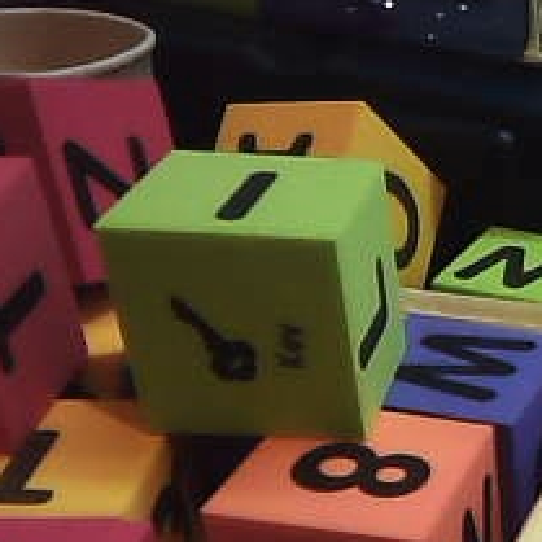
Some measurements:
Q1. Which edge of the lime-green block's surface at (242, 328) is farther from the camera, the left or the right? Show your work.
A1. Normal (right, down, forward): (-0.32, 0.43, -0.84)
Result: The left edge

